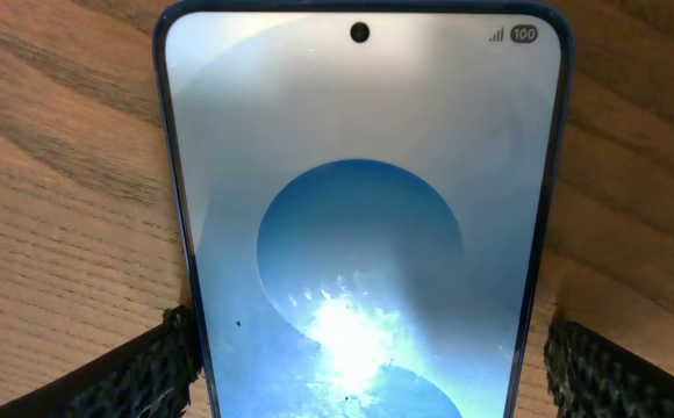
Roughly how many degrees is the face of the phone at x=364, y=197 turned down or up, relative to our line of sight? 15 deg down
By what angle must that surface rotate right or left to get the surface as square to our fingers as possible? Turn it 1 deg right
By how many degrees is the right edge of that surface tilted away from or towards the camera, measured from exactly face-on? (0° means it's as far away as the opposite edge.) 3 deg towards
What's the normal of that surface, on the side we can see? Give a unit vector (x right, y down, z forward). [-0.12, 0.28, -0.95]
